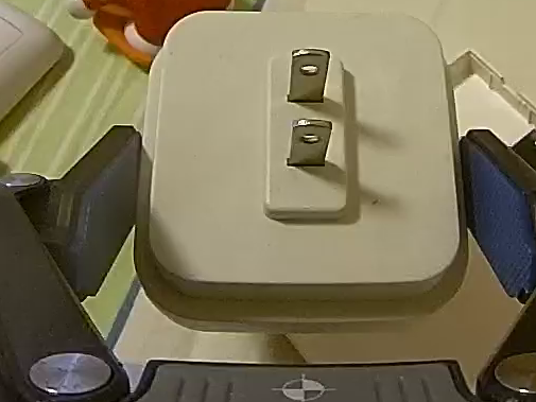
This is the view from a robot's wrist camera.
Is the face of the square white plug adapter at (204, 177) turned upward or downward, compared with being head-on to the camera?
Up
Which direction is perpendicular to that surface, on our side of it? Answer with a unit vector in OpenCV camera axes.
(-0.05, -0.40, -0.91)
